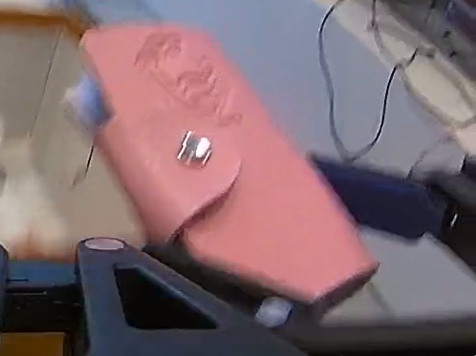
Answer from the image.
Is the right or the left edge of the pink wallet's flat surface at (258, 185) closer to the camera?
the left edge
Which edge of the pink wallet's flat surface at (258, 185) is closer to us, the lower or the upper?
the lower edge
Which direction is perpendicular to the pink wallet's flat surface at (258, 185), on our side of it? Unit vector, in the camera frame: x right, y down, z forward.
x=0.58, y=-0.55, z=-0.60
